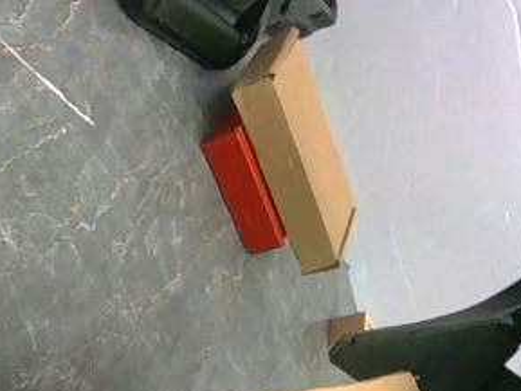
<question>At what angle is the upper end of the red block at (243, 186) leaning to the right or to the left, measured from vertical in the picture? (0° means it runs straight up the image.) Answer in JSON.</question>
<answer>{"direction": "left", "degrees": 21}</answer>
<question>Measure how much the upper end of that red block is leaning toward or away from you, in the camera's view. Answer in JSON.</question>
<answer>{"direction": "toward", "degrees": 18}</answer>
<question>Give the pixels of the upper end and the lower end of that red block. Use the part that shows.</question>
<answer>(217, 119) and (268, 251)</answer>
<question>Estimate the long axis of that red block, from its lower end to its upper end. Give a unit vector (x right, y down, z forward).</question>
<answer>(-0.36, -0.88, -0.32)</answer>
